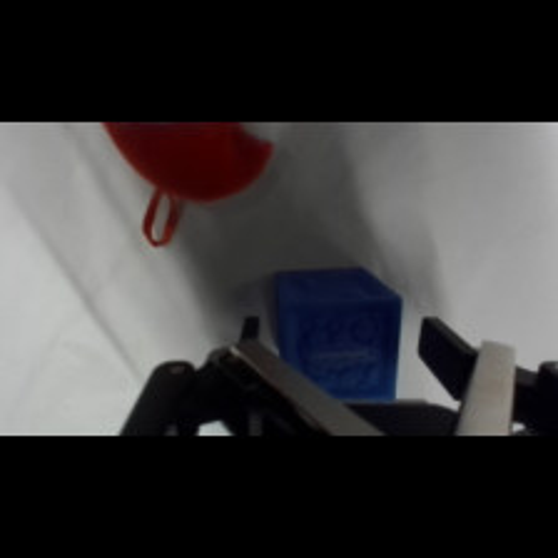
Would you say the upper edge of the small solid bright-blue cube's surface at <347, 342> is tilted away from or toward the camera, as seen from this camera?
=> toward
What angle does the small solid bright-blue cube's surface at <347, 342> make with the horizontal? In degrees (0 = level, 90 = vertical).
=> 5 degrees
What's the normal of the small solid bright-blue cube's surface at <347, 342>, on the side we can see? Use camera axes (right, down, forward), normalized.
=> [0.02, 0.20, -0.98]
